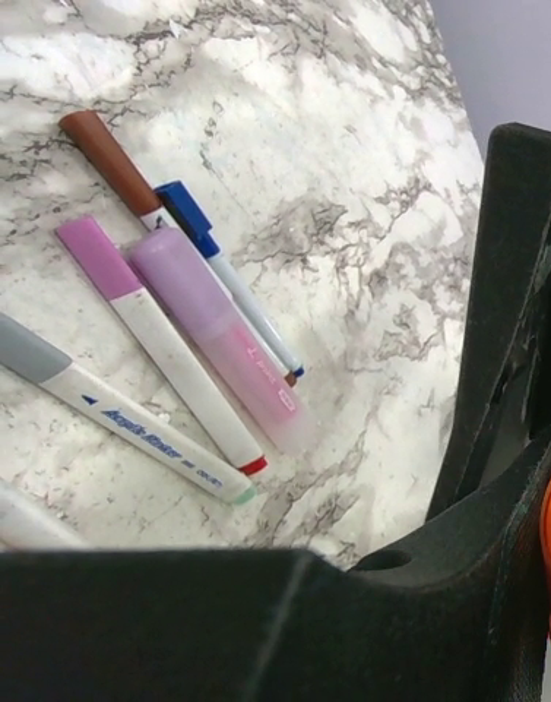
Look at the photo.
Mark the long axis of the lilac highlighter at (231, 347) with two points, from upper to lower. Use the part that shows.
(148, 233) and (305, 449)

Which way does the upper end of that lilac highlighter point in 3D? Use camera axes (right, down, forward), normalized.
(-0.48, -0.79, -0.38)

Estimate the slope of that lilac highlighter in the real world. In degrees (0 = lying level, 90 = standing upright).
3°

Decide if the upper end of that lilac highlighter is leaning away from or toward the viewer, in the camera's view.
toward

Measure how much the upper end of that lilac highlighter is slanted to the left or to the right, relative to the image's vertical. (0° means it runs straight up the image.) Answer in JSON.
{"direction": "left", "degrees": 36}

